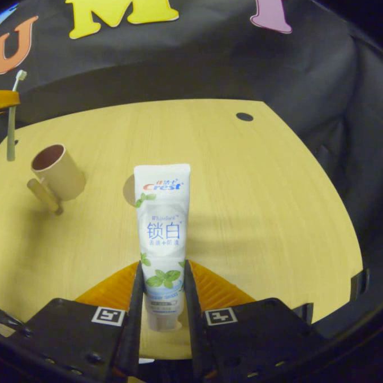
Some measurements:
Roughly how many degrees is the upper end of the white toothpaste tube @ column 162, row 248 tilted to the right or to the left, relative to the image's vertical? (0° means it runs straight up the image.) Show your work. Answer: Ends: upper column 160, row 164; lower column 166, row 330
Result: To the left by 2 deg
